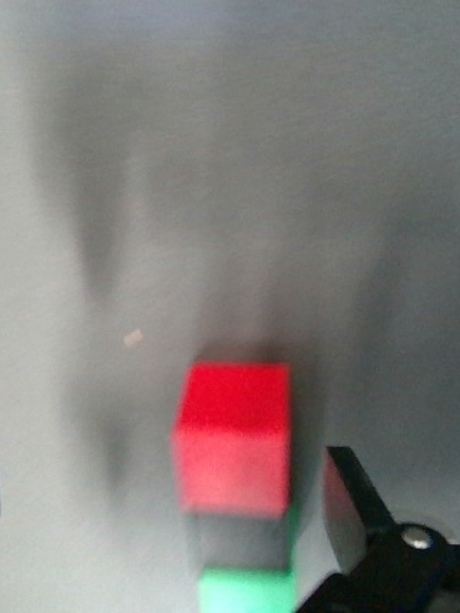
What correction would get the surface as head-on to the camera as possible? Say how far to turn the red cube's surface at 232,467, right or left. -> Turn it right by 6 degrees.
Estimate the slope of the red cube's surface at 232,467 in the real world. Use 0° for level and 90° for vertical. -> 3 degrees.
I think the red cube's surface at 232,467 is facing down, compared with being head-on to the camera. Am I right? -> Yes.
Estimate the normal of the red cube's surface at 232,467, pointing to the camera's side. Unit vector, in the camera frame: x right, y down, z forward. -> (-0.07, 0.49, -0.87)
